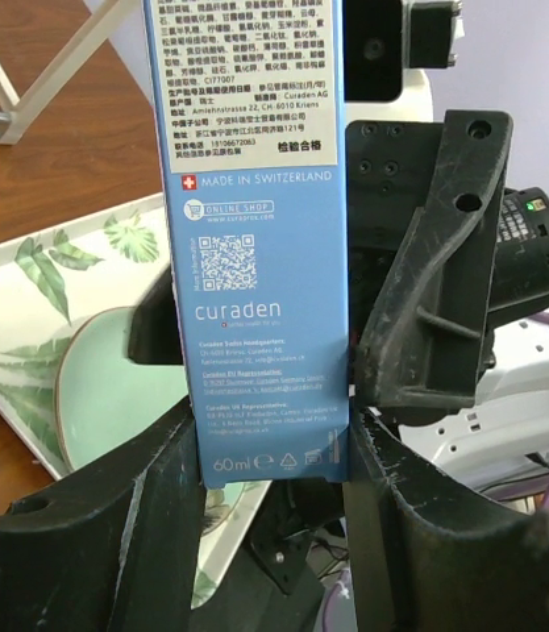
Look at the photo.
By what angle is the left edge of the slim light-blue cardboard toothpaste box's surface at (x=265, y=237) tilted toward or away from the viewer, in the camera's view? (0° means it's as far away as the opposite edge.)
4 deg away from the viewer
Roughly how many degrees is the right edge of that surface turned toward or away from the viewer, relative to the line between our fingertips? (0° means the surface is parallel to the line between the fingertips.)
0 deg
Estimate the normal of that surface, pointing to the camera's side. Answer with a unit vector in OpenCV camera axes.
[-0.05, 0.27, -0.96]
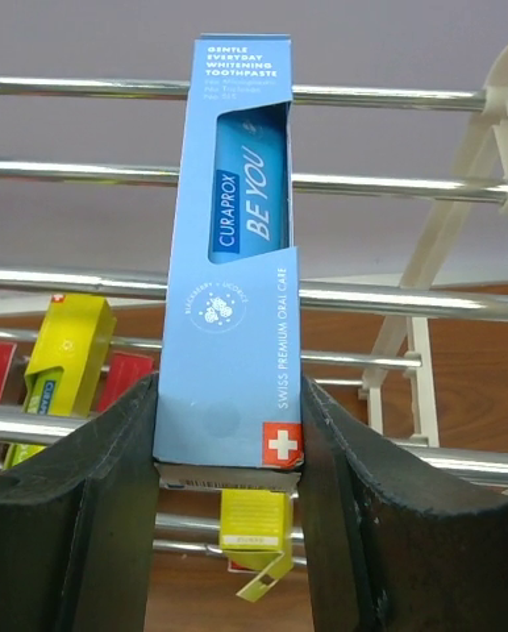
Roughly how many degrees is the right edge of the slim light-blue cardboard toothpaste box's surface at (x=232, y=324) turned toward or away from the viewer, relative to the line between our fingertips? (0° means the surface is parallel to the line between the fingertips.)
1 deg toward the viewer
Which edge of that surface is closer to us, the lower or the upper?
the lower edge
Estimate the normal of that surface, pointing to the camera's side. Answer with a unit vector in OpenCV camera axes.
[0.02, -0.49, -0.87]
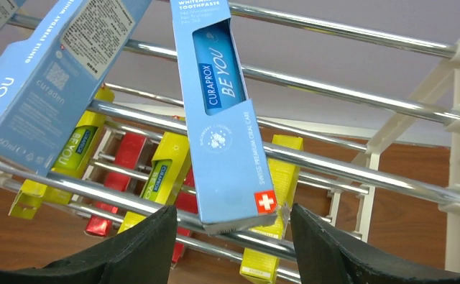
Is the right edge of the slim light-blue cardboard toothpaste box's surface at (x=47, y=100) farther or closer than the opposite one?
farther
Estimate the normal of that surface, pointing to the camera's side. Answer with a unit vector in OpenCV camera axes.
[0.91, 0.12, -0.39]
